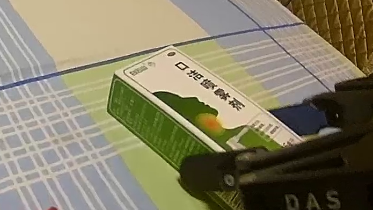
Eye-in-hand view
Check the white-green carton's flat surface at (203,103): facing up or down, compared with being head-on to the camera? up
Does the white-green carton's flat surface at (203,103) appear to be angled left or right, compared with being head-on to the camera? right
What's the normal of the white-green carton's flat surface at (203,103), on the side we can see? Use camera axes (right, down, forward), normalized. [0.24, -0.73, -0.64]
